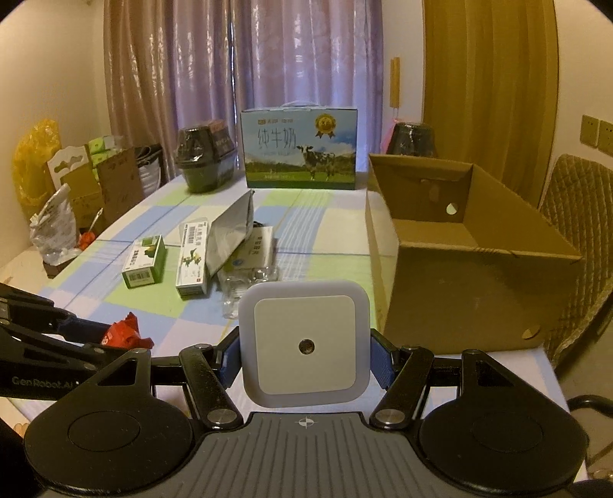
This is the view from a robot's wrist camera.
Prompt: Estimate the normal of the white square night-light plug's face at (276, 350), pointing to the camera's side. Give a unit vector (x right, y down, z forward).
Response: x=0.05, y=-0.26, z=-0.96

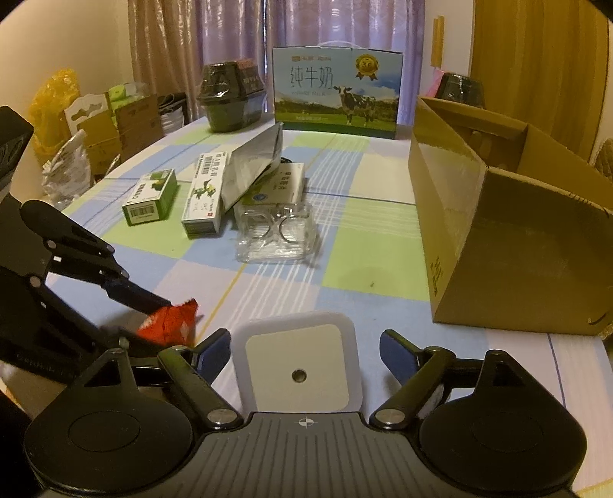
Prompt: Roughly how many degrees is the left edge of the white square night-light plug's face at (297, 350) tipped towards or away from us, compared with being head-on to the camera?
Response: 2° towards

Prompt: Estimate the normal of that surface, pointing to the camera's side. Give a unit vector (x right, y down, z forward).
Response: x=0.06, y=-0.40, z=-0.91

